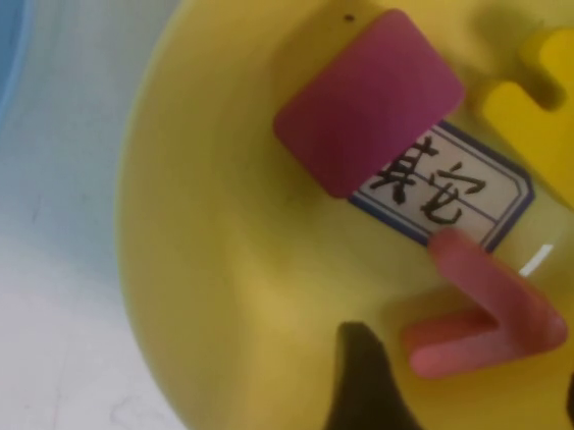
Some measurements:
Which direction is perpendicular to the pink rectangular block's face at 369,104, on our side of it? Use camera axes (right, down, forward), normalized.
[-0.03, 0.24, -0.97]
